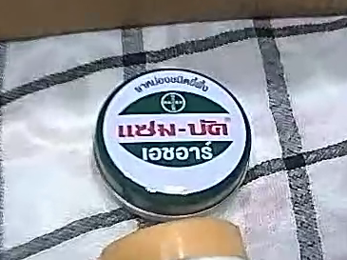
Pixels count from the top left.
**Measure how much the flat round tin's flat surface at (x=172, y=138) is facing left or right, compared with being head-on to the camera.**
right by 5 deg

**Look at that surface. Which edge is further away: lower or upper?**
upper

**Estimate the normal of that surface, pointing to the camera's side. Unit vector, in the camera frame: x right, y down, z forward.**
[0.07, -0.50, -0.86]

